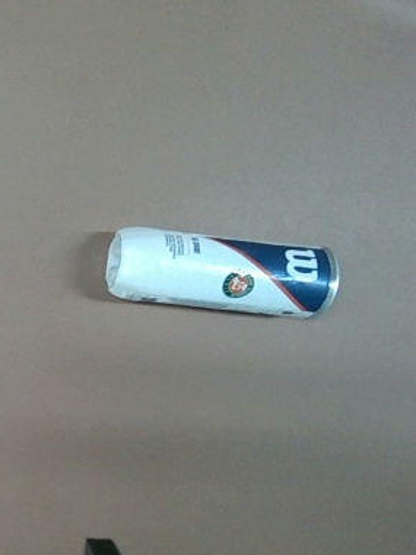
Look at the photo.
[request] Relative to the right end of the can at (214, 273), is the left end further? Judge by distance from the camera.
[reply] No
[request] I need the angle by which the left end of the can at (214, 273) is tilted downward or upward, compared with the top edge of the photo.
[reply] Upward by 6 degrees
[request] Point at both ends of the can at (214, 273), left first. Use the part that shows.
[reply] (106, 262) and (337, 287)
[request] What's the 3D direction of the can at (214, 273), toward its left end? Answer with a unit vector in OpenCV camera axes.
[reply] [-0.92, -0.13, -0.36]
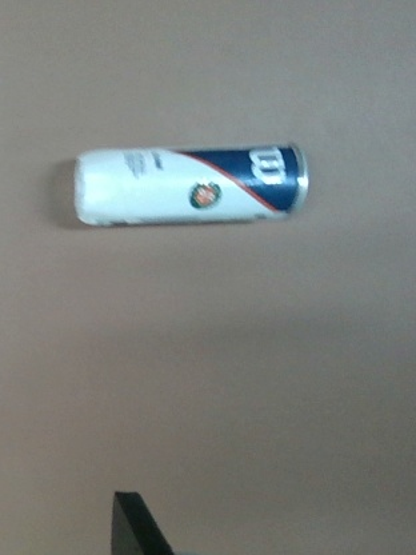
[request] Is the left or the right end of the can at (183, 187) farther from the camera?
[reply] The right end
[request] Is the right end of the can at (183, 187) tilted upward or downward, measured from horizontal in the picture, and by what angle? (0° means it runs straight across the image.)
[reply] 0 degrees
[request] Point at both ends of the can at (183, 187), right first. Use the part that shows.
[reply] (307, 186) and (75, 188)
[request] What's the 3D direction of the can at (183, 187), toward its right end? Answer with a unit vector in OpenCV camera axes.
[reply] [0.94, 0.01, 0.33]
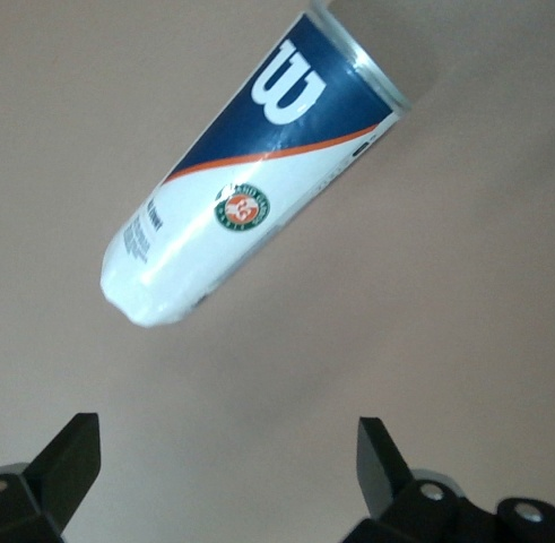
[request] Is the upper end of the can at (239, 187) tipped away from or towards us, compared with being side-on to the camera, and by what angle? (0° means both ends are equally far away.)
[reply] Towards us by 24 degrees
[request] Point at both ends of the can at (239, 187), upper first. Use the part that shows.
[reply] (371, 55) and (118, 309)
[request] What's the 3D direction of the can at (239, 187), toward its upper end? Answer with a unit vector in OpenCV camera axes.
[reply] [0.70, -0.58, -0.41]
